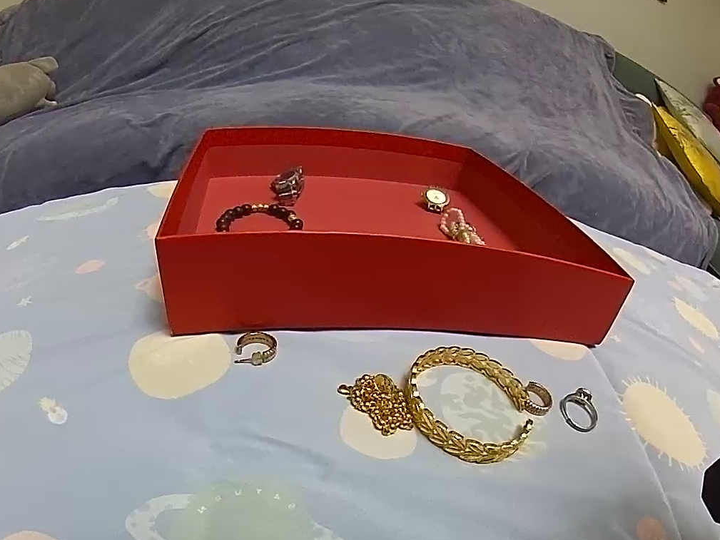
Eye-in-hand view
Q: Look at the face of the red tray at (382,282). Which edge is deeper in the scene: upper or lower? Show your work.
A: Normal (right, down, forward): [0.19, 0.51, -0.84]
Result: Lower
